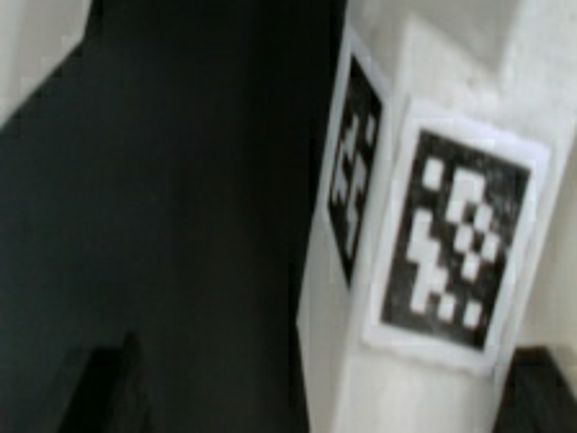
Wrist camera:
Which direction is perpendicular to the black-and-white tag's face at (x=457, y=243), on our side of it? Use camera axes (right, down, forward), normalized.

x=0.08, y=0.42, z=-0.90

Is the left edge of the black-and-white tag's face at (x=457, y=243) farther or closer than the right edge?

closer

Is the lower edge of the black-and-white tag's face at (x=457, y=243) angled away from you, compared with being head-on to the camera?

yes

